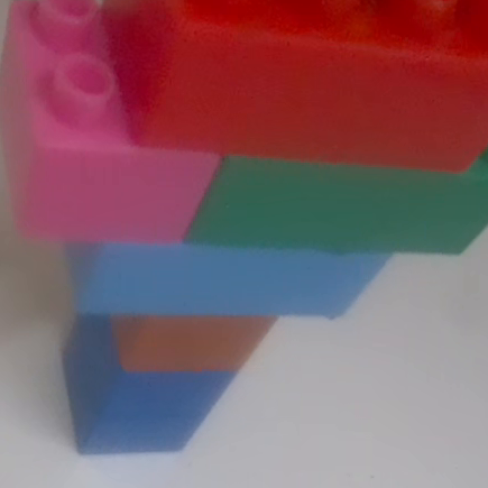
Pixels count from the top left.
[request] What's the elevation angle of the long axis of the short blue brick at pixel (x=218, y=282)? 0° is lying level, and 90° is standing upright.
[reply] 0°
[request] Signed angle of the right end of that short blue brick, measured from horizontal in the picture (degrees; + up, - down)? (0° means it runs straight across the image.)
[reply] -2
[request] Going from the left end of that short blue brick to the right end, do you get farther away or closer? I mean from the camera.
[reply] farther away
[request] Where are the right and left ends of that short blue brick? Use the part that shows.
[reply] (x=384, y=287) and (x=65, y=278)
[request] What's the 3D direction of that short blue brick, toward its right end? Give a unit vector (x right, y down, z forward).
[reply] [0.88, 0.07, 0.47]
